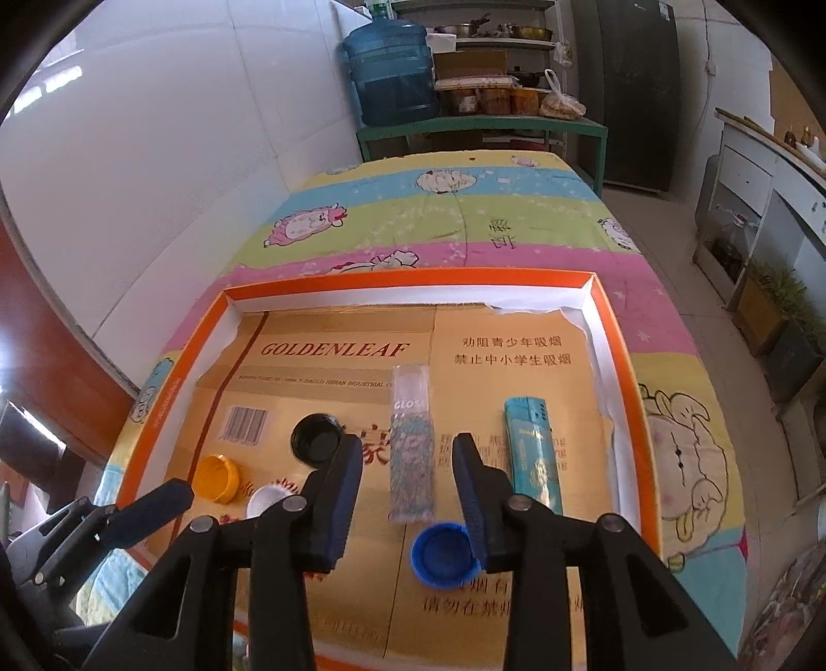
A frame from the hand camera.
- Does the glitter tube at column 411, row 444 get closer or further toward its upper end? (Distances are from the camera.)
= further
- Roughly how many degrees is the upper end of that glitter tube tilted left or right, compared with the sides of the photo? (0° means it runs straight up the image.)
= left by 1 deg
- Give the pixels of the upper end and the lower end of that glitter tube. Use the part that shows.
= column 409, row 364 and column 413, row 524
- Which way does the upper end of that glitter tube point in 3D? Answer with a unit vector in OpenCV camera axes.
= x=-0.03, y=-0.76, z=0.65
